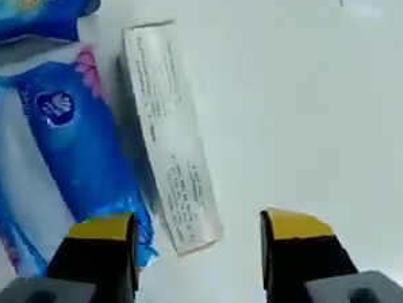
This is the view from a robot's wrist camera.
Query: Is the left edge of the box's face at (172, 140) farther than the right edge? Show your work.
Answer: Normal (right, down, forward): x=0.42, y=0.13, z=-0.90
Result: no
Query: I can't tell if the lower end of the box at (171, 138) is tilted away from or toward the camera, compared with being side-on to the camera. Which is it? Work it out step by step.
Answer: Ends: lower (200, 250); upper (145, 24)
Axis, upper to lower (right, down, forward): x=0.22, y=0.95, z=0.23
Result: away from the camera
